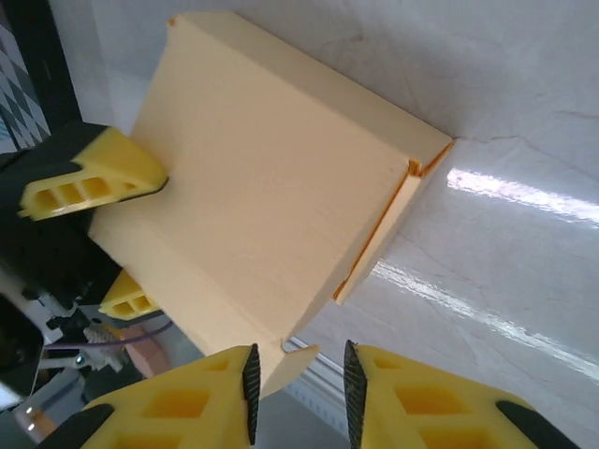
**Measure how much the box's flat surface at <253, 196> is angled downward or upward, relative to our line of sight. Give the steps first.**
Normal (right, down, forward): (-0.45, 0.09, -0.89)
Result: Down by 2 degrees

